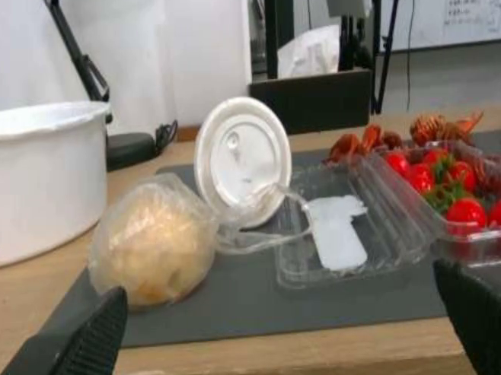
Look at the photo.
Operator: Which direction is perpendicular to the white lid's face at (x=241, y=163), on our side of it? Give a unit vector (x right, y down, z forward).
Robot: (0.19, -0.07, -0.98)
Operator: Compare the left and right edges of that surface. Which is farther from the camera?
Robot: the right edge
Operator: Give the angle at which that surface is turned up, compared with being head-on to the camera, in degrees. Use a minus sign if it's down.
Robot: 7
